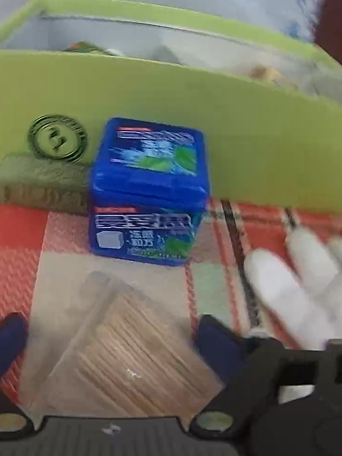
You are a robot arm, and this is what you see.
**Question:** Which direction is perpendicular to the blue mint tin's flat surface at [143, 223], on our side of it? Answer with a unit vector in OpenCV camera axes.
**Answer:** (-0.02, 0.71, -0.70)

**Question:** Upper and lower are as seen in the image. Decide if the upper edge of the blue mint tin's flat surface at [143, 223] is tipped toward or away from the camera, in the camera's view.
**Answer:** toward the camera

